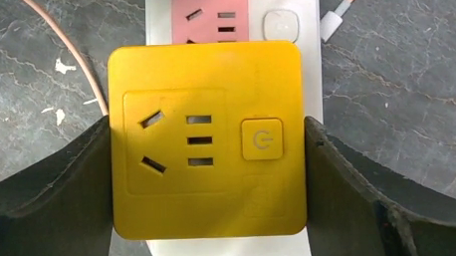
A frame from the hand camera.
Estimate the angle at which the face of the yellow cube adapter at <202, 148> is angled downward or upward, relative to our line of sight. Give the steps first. Normal (right, down, forward): x=0.06, y=0.09, z=-0.99
Result: downward by 8°
